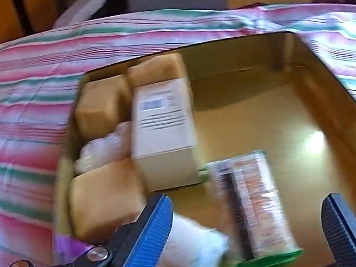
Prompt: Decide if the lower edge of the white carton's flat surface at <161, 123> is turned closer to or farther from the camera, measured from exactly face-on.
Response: Closer to the camera.

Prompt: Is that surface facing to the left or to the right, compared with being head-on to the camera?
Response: To the left.

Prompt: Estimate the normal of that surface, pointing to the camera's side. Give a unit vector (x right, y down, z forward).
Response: (-0.20, -0.66, -0.72)

